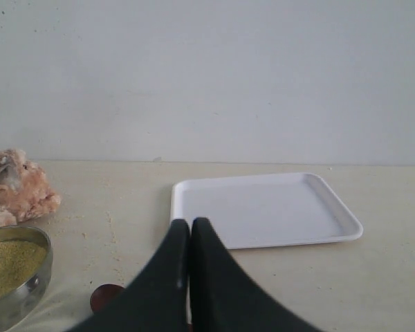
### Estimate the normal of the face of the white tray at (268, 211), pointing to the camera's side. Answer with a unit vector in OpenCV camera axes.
x=-0.04, y=-0.90, z=-0.43

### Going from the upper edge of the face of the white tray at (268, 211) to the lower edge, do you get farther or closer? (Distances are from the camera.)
Closer

